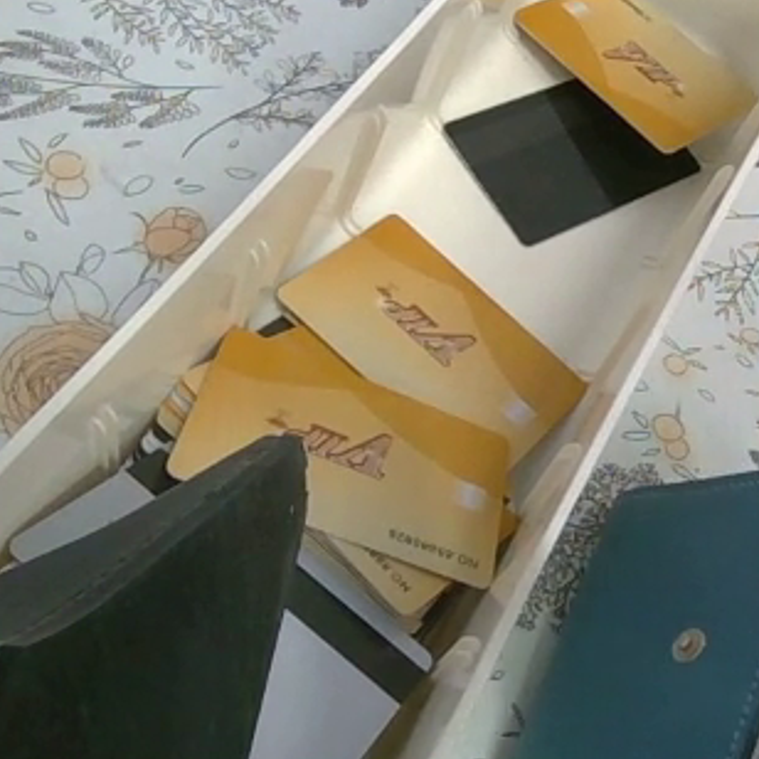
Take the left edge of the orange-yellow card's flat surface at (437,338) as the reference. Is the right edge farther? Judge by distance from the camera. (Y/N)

Y

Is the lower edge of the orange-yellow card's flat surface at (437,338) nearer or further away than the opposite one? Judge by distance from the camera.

nearer

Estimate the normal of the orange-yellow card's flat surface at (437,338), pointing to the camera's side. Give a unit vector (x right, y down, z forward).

[0.25, -0.50, -0.83]

